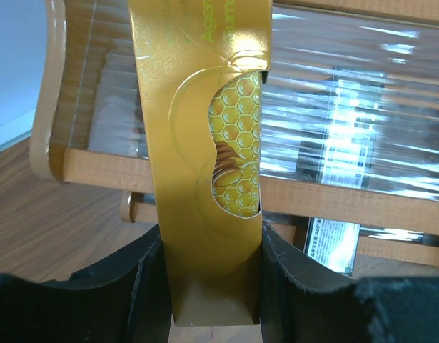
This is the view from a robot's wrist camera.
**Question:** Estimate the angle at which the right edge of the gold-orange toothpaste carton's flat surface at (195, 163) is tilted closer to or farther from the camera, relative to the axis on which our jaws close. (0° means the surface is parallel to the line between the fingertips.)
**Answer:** Farther by 2 degrees.

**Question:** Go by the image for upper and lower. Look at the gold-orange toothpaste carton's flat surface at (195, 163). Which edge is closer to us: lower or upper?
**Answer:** Upper.

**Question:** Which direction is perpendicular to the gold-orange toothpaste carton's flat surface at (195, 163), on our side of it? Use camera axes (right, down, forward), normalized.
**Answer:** [0.00, 0.29, -0.96]

